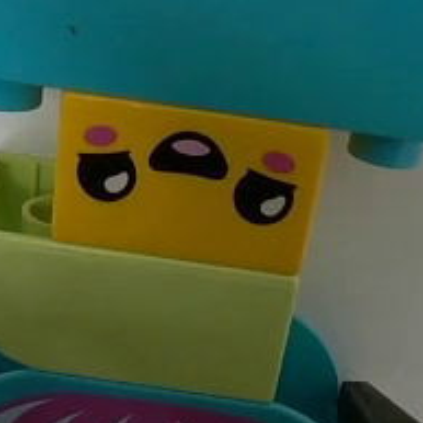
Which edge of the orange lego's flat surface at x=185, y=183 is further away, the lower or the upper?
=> Lower.
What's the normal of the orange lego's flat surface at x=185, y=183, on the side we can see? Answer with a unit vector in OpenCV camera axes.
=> [-0.03, 0.44, -0.90]
